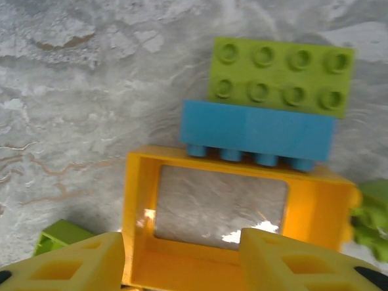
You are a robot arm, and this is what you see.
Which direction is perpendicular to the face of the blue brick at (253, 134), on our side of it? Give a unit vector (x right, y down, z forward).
x=-0.08, y=0.07, z=-0.99
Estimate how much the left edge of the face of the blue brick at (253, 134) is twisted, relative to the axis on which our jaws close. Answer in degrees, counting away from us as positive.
8
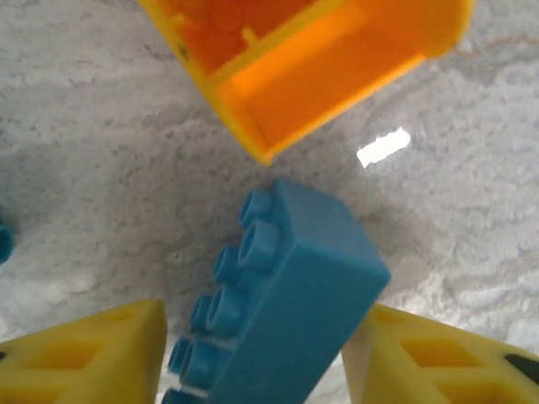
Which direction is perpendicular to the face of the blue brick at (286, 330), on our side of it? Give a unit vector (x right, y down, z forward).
x=0.09, y=0.41, z=-0.91
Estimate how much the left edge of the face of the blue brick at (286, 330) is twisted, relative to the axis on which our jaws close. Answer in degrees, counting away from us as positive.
-3
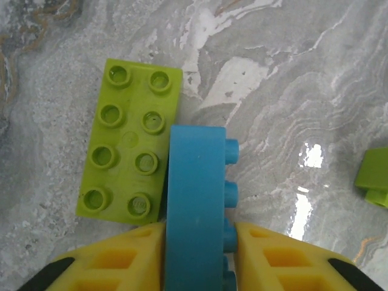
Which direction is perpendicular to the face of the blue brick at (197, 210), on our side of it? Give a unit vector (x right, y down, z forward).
x=0.03, y=-0.11, z=-0.99
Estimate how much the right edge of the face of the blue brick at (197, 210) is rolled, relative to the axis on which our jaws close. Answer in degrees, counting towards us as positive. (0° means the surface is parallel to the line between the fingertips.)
-3
